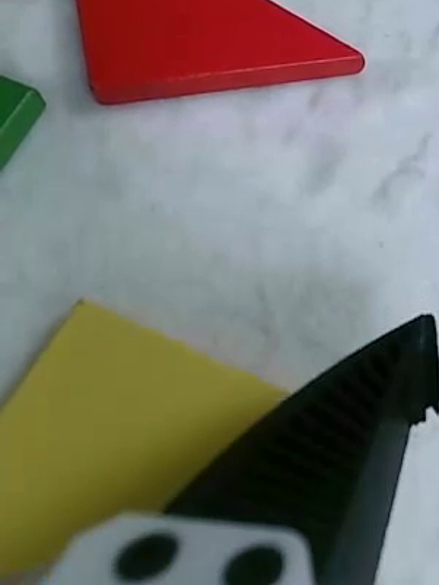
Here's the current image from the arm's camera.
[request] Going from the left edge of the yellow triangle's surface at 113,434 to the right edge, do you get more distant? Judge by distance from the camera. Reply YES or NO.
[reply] NO
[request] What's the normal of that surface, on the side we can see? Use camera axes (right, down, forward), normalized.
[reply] [-0.12, -0.24, -0.96]
